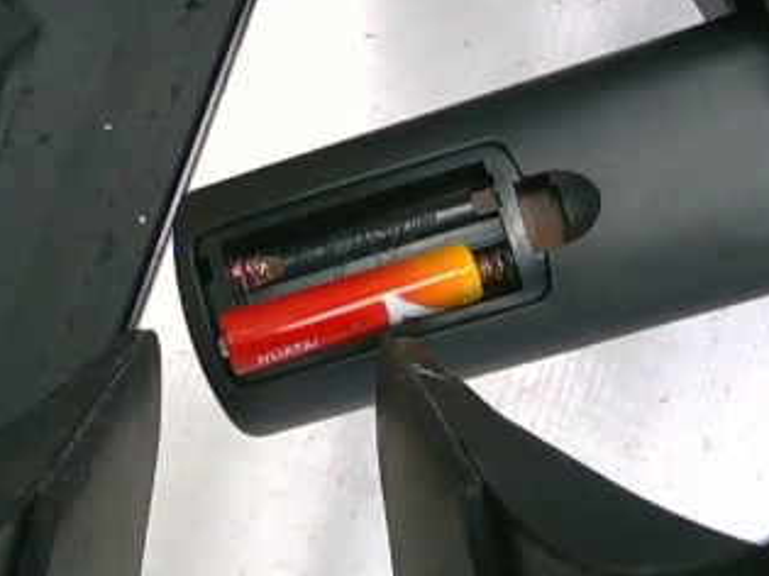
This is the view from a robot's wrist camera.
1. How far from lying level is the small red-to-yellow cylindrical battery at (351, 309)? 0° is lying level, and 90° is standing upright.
6 deg
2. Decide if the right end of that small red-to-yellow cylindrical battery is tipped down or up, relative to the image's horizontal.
up
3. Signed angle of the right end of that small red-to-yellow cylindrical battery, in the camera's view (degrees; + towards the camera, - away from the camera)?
3
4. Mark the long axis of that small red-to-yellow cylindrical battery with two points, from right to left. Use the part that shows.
(480, 267) and (223, 349)
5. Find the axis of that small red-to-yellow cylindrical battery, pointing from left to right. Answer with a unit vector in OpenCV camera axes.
[0.95, -0.31, -0.01]
